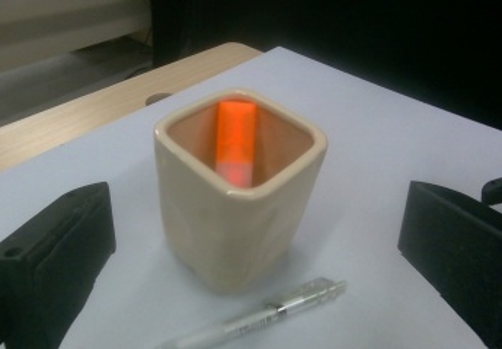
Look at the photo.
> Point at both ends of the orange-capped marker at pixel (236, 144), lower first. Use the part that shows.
(234, 186) and (238, 101)
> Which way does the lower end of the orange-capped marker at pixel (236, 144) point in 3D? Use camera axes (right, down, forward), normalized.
(-0.06, 1.00, 0.05)
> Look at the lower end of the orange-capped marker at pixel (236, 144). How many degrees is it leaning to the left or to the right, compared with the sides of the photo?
Left by 3°.
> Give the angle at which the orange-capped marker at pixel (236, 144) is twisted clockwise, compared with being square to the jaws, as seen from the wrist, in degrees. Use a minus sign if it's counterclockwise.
3
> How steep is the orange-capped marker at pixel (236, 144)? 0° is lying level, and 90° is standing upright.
49°.
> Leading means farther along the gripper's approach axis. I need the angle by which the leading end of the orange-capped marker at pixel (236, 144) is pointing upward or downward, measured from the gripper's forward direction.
Up by 75°.
